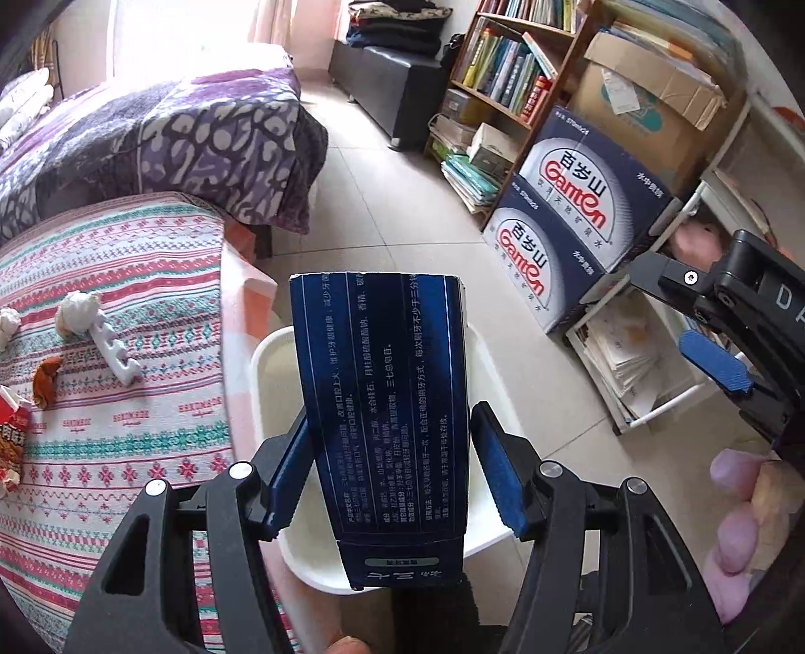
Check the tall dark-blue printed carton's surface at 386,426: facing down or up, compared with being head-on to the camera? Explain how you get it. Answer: Normal (right, down, forward): (0.02, 0.07, -1.00)
Result: down
